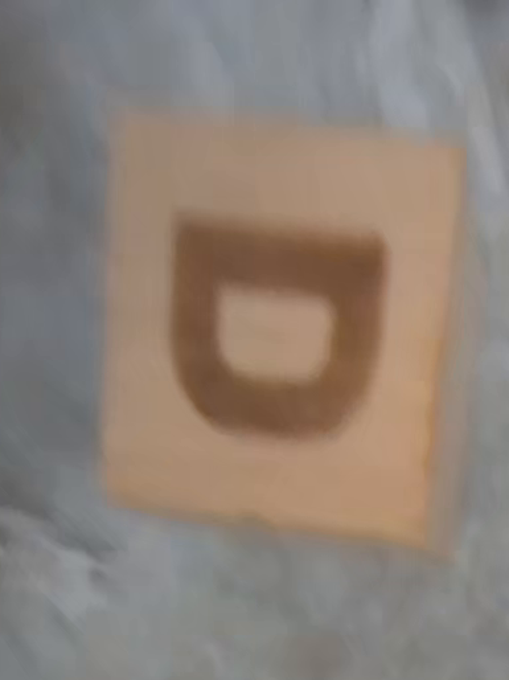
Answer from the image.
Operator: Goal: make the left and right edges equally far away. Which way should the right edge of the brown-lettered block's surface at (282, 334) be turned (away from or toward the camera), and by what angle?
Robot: turn it 16 degrees away from the camera
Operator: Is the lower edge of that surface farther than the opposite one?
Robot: no
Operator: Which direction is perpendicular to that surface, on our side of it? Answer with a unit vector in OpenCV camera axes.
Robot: [-0.29, -0.23, -0.93]
